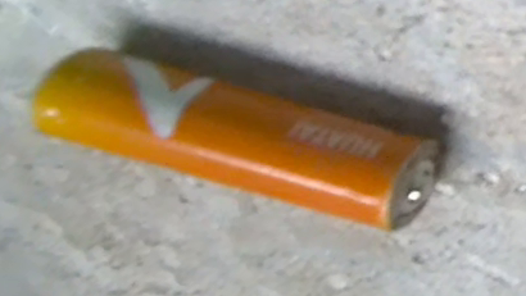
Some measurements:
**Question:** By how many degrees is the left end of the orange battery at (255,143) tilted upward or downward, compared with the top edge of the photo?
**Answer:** 17° up.

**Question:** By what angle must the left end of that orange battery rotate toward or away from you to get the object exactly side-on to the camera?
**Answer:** Turn it 32° toward me.

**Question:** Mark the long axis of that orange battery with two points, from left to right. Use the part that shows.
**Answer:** (43,80) and (429,195)

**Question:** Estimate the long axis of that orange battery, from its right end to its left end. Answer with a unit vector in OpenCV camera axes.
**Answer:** x=-0.79, y=-0.34, z=0.51

